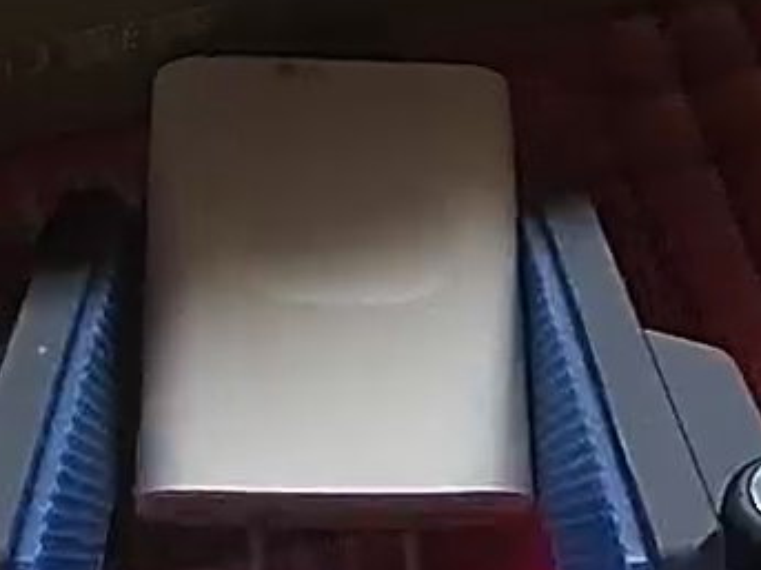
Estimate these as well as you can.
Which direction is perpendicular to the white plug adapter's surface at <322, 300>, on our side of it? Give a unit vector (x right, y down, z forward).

x=0.10, y=-0.26, z=-0.96

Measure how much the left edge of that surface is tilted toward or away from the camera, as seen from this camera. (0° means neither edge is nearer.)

4° toward.

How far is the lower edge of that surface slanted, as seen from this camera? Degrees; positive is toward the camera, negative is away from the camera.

14

